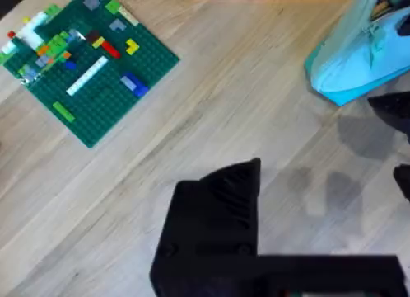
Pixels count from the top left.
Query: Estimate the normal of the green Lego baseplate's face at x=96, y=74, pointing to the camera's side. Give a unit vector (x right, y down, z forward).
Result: [-0.14, -0.14, -0.98]
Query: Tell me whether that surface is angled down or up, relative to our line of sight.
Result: Up
